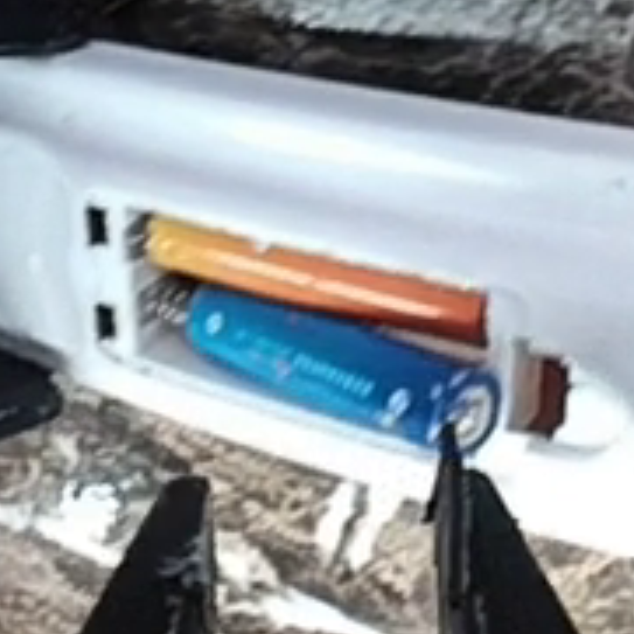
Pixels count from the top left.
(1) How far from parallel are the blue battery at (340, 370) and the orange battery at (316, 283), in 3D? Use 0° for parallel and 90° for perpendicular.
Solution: 5°
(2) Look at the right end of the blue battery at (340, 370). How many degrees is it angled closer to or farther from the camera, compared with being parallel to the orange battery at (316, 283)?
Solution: closer to the camera by 2°
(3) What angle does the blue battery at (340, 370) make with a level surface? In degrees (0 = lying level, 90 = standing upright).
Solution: 7°
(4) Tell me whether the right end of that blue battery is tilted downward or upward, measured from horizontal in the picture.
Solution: downward
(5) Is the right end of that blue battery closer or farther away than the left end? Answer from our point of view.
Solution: closer
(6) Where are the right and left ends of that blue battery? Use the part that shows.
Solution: (497, 423) and (184, 312)
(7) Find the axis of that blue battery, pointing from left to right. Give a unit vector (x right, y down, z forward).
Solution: x=0.83, y=0.29, z=-0.48
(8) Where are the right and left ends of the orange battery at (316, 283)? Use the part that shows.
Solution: (489, 321) and (144, 239)
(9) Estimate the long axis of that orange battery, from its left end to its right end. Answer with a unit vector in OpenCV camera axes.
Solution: x=0.87, y=0.22, z=-0.45
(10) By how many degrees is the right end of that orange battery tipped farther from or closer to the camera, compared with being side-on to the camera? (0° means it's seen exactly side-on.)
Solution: closer to the camera by 28°
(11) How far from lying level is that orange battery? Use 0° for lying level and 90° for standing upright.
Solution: 2°
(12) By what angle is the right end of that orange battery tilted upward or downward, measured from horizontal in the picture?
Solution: downward by 13°
